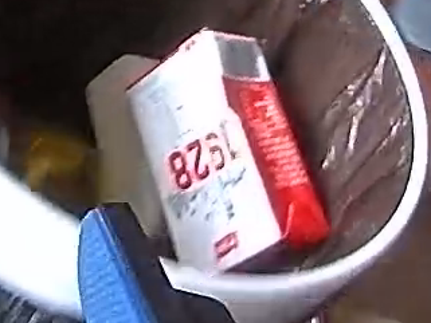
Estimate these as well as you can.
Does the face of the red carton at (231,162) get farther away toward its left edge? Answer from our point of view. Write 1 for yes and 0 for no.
1
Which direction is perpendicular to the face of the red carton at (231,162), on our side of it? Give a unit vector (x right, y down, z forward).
(-0.59, -0.04, -0.81)
